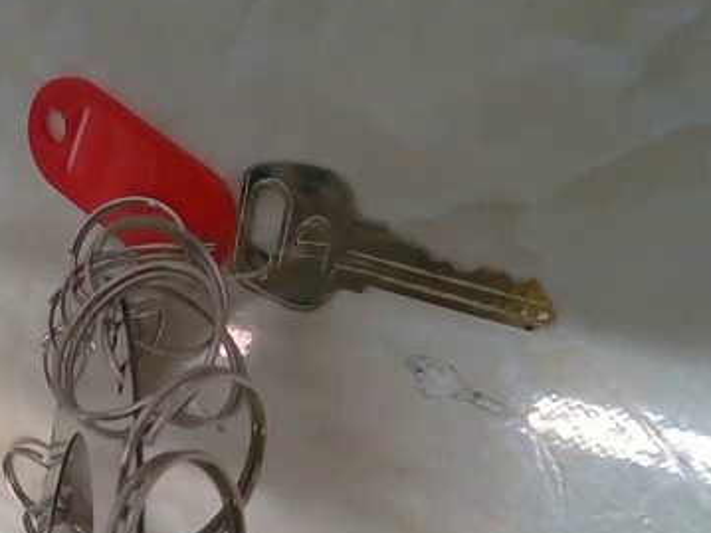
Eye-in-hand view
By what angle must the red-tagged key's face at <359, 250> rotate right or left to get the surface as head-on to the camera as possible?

Turn it 21 deg right.

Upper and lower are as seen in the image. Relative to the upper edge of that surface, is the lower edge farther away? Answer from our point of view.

Yep.

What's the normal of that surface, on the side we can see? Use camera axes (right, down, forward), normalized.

[-0.35, 0.29, -0.89]

